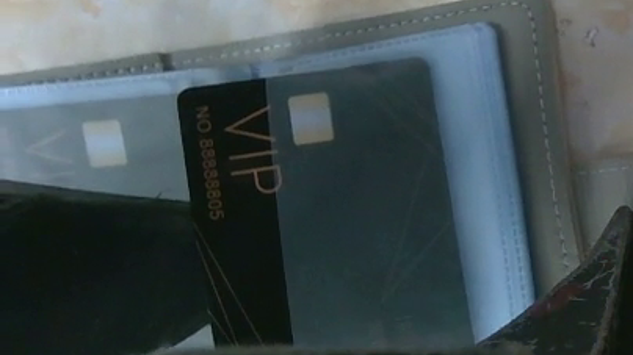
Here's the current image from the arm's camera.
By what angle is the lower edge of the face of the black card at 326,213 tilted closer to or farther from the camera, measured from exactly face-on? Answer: 7 degrees farther from the camera
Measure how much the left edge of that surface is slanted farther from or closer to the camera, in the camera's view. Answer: 18 degrees farther from the camera
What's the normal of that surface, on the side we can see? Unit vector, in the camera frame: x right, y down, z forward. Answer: [-0.32, 0.06, -0.95]
